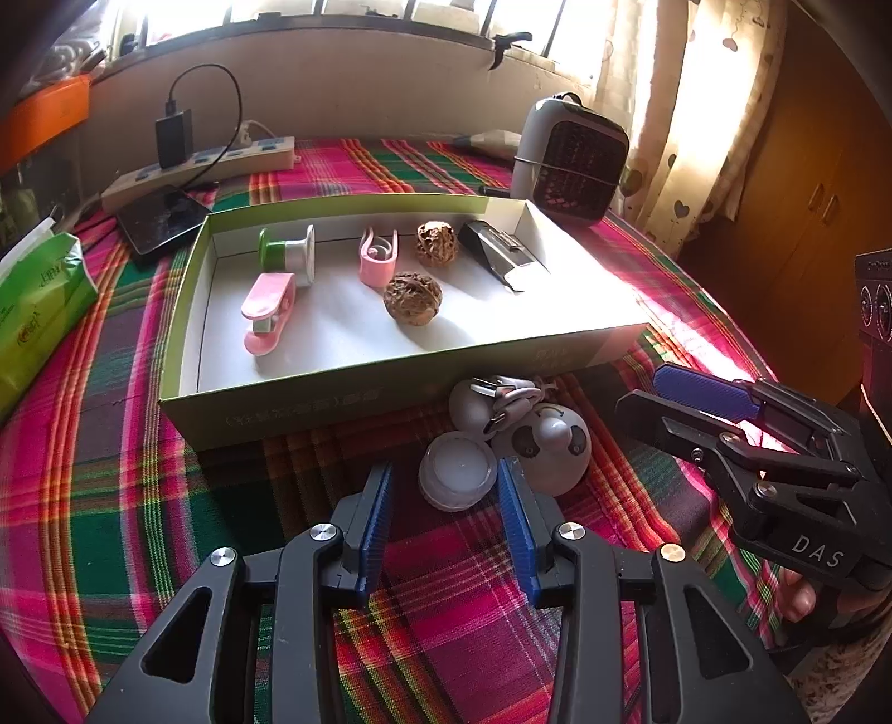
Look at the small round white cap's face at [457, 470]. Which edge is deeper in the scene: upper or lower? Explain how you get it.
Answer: Normal (right, down, forward): x=0.26, y=-0.58, z=-0.77
Result: Upper
